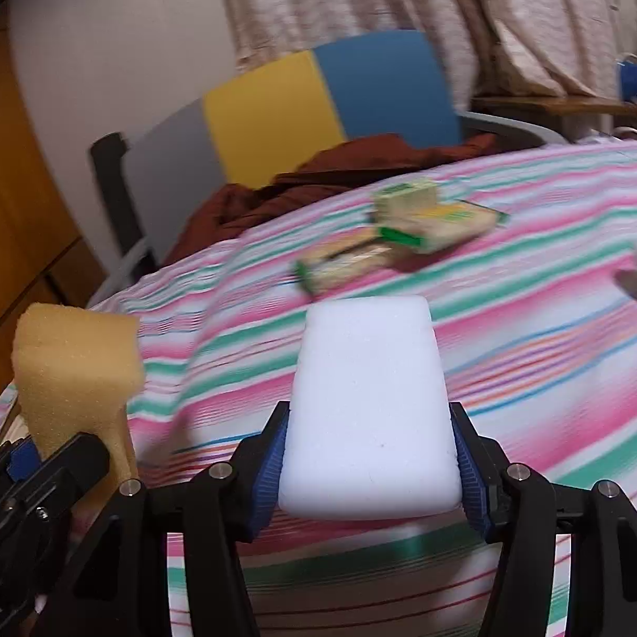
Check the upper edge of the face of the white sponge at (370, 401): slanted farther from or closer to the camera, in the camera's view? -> farther from the camera
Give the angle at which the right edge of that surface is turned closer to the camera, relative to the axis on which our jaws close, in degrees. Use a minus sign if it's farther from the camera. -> 5
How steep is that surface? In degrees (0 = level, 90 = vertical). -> 11 deg
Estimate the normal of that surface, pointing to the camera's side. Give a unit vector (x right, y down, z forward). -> (-0.17, -0.77, -0.61)
